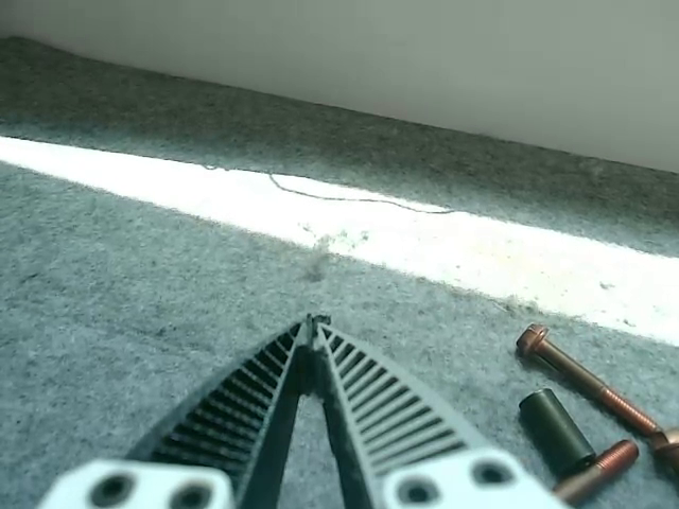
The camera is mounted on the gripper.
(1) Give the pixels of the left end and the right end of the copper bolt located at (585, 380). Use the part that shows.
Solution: (523, 333) and (656, 434)
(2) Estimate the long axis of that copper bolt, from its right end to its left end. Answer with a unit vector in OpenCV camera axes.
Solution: (-0.71, -0.58, 0.39)
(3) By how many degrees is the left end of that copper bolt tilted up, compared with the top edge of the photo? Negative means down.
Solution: 37
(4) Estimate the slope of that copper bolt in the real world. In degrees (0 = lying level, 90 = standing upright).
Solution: 5 deg
